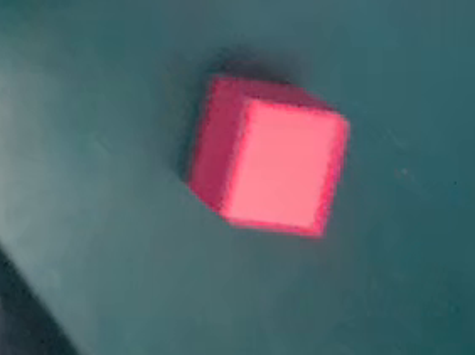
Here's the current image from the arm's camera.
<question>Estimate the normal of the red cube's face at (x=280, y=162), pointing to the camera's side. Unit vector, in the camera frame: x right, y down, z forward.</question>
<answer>(0.62, 0.38, -0.69)</answer>
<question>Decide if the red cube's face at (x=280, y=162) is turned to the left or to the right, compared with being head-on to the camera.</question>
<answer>Right</answer>
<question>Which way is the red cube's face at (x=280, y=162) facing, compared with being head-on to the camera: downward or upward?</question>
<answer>Down</answer>
